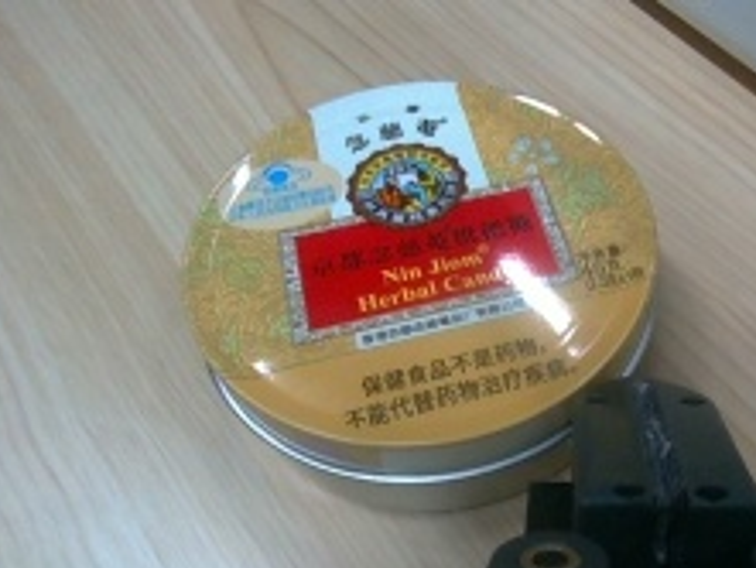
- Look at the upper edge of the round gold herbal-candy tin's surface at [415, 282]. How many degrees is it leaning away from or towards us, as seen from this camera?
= away by 33 deg
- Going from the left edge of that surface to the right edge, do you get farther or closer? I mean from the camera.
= closer
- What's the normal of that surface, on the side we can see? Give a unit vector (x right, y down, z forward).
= x=-0.21, y=-0.53, z=-0.82
